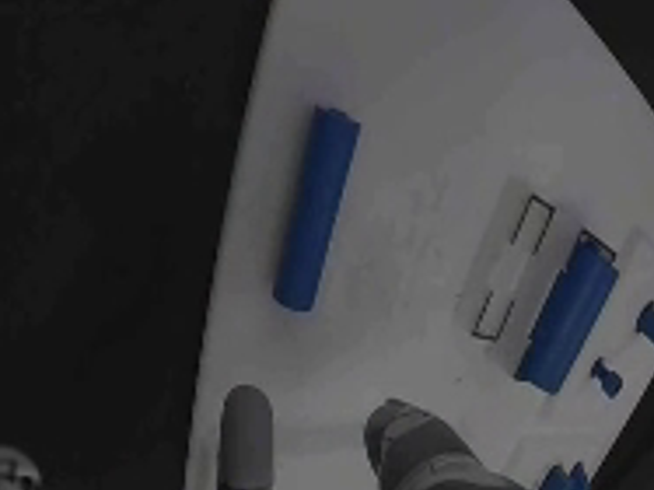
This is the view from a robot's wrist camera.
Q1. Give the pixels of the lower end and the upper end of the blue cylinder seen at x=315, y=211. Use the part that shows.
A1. x=291, y=309 and x=340, y=111

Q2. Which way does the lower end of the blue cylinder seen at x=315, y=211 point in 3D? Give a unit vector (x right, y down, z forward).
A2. (-0.30, 0.93, 0.21)

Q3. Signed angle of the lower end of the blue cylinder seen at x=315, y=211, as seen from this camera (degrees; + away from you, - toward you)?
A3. 10

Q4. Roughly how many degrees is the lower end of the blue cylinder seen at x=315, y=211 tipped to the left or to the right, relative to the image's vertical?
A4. to the left by 14°

